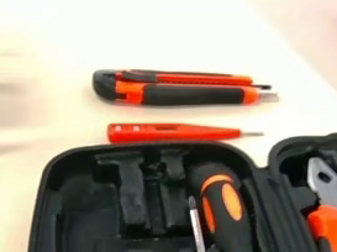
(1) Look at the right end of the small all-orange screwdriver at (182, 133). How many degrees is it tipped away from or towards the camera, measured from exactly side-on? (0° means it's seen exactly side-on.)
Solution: Away by 20 degrees
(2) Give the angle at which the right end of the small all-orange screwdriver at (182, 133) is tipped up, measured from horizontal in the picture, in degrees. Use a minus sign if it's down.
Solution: -1
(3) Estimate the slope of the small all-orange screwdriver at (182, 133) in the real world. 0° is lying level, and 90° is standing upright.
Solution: 7 degrees
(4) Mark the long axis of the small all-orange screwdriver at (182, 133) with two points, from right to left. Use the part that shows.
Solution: (262, 134) and (107, 132)
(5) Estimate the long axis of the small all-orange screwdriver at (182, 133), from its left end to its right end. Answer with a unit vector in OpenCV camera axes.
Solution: [0.95, 0.04, 0.31]
